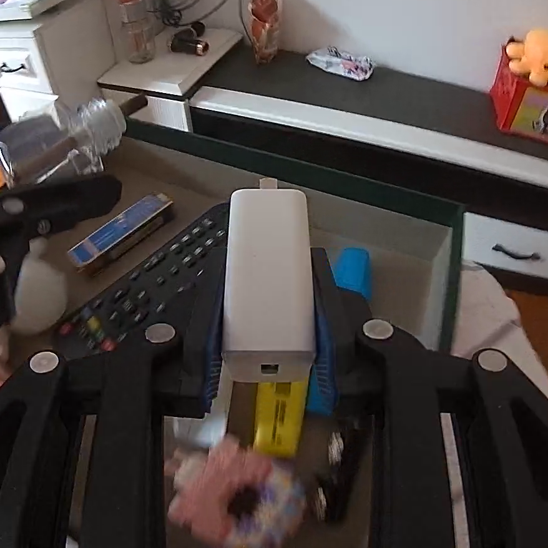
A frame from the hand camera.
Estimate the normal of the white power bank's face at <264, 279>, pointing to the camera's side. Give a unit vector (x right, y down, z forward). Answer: [0.02, -0.45, -0.89]
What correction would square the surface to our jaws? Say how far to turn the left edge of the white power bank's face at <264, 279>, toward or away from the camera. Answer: 0 deg
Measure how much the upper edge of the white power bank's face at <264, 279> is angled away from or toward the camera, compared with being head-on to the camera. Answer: 26 deg away
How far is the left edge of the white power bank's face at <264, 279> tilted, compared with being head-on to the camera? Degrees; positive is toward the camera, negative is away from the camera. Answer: 0
